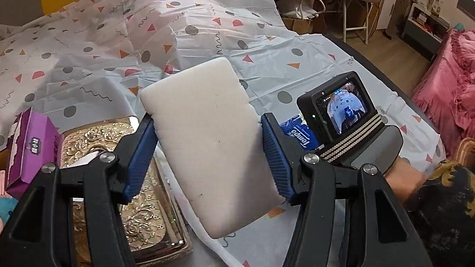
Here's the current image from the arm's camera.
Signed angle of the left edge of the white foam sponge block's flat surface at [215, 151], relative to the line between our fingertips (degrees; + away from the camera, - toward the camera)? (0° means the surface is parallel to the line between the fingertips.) -3
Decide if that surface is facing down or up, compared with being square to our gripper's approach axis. up
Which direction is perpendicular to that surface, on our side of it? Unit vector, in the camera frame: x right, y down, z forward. [0.20, -0.07, -0.98]
